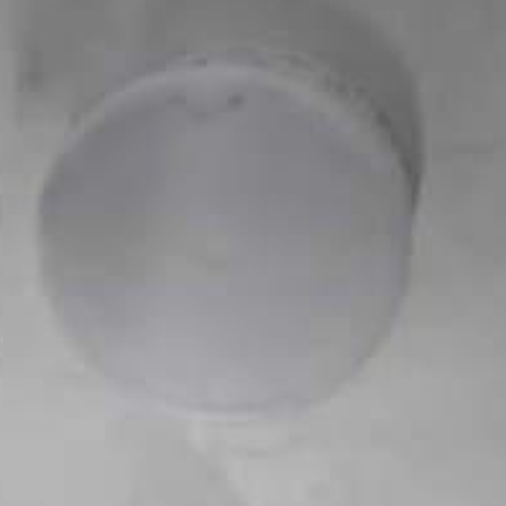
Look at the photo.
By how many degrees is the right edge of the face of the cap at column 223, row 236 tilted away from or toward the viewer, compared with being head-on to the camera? 6 degrees toward
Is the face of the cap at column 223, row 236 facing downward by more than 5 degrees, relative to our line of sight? yes
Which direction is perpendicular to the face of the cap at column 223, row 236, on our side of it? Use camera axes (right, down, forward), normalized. (-0.07, 0.40, -0.91)
